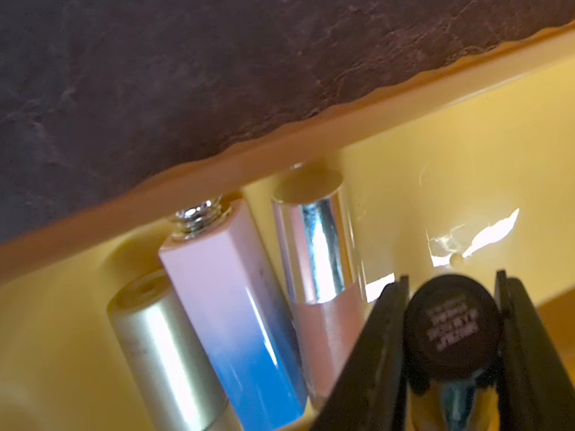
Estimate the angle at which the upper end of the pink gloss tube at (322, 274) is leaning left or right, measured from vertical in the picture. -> 7 deg left.
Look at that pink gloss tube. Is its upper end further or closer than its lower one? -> Closer.
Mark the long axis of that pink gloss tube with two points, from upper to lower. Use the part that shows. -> (309, 169) and (338, 399)
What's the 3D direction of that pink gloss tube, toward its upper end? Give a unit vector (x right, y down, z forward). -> x=-0.18, y=-0.87, z=-0.45
